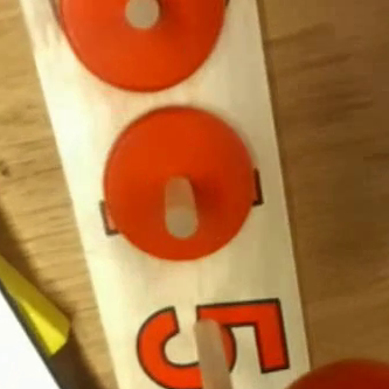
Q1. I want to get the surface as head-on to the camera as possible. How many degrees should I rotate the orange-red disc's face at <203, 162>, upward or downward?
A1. Turn it up by 11 degrees.

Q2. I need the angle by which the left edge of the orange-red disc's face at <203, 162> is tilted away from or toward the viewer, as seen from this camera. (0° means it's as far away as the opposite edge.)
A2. Toward by 5 degrees.

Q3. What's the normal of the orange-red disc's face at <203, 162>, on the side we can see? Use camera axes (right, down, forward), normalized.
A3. x=0.08, y=0.22, z=-0.97

